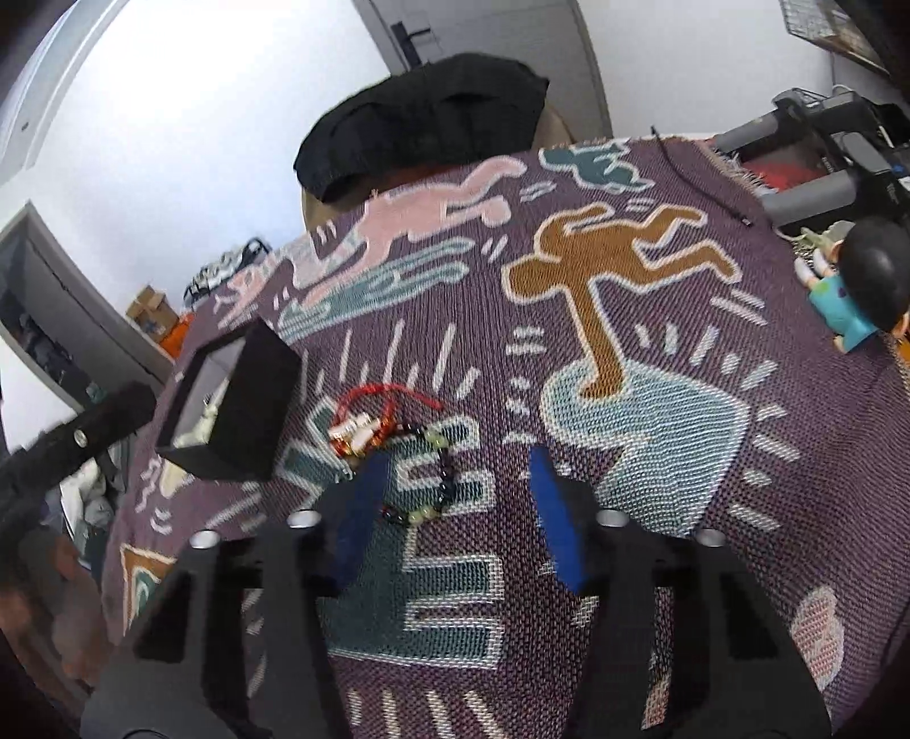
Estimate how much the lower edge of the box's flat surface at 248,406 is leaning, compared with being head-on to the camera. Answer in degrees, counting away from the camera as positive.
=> -10
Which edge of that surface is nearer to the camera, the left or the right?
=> The left edge.
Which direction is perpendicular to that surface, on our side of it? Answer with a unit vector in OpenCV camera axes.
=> x=0.93, y=-0.20, z=-0.30
